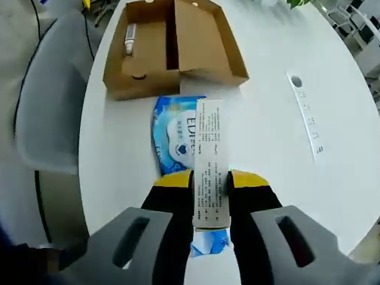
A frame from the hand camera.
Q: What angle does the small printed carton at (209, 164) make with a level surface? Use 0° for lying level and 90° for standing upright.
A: 9 deg
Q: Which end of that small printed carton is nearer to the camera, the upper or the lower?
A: the lower end
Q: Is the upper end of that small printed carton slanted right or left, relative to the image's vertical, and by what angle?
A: left by 1 deg
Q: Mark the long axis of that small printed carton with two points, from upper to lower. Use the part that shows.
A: (208, 99) and (211, 228)
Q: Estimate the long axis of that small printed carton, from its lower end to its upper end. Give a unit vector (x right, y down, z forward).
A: x=0.04, y=-0.94, z=0.34
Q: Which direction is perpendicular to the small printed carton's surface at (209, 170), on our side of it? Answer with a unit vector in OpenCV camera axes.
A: x=-0.17, y=-0.34, z=-0.93
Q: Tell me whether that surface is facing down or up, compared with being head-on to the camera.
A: up
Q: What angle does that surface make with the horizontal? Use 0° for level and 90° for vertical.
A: 14 deg
